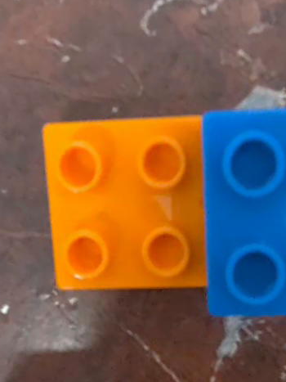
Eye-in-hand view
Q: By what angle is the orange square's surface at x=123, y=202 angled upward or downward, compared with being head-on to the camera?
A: downward by 6 degrees
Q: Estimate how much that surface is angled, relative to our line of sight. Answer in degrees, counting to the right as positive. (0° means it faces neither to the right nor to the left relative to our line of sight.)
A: -12
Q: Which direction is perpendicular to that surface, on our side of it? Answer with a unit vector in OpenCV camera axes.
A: [-0.17, 0.08, -0.98]
